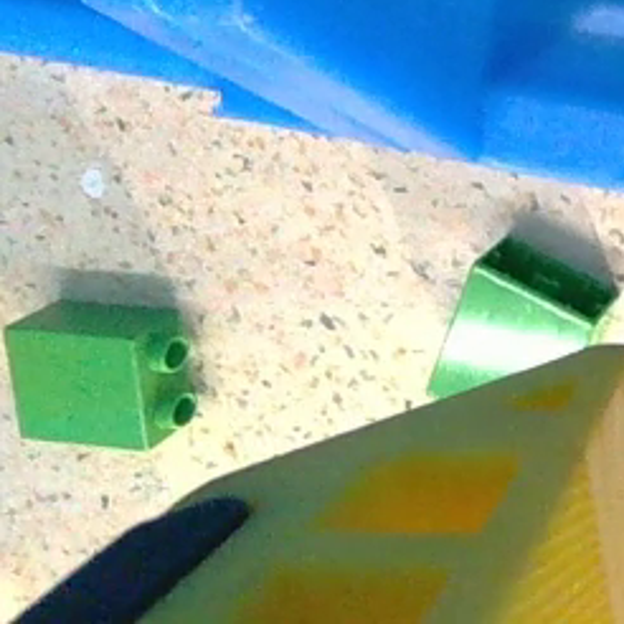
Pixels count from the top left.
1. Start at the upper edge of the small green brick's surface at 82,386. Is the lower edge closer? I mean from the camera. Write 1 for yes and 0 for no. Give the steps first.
Normal (right, down, forward): (-0.57, 0.39, -0.72)
Result: 0
